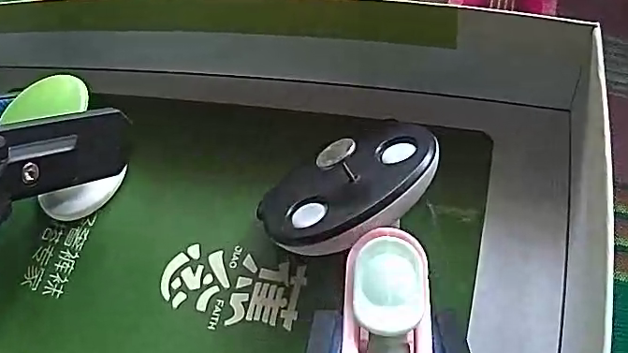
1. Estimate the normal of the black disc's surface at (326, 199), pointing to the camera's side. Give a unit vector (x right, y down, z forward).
[-0.52, -0.66, -0.55]
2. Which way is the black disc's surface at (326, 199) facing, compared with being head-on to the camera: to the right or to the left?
To the left.
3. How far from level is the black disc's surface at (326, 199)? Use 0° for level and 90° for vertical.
26 degrees.
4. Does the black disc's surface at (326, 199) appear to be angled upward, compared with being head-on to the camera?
Yes.
